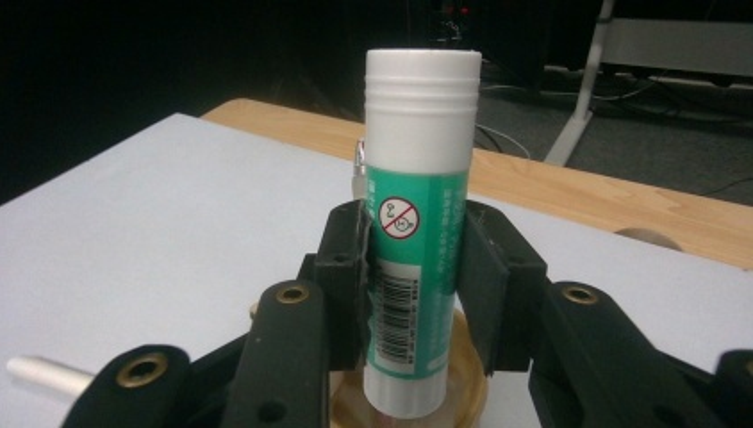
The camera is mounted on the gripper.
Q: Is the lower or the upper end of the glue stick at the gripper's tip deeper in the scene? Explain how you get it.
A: Ends: upper (426, 50); lower (403, 418)
Axis, lower to upper (right, down, forward): (0.03, -0.95, -0.32)
Result: lower
